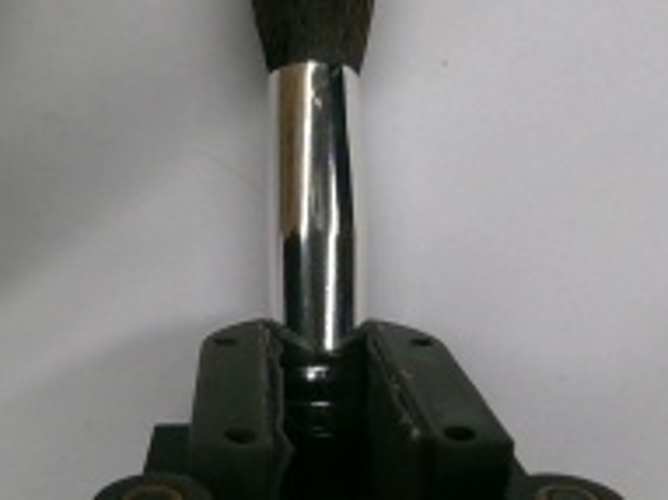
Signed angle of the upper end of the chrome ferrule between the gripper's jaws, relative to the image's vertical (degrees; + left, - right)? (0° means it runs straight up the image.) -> 2
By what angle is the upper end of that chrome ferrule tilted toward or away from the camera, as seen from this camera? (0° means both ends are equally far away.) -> Away by 4 degrees
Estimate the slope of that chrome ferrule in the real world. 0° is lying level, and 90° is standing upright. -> 4 degrees
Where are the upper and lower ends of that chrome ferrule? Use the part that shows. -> column 310, row 63 and column 318, row 351
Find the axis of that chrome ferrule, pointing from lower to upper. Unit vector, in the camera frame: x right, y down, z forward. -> [-0.03, -1.00, 0.01]
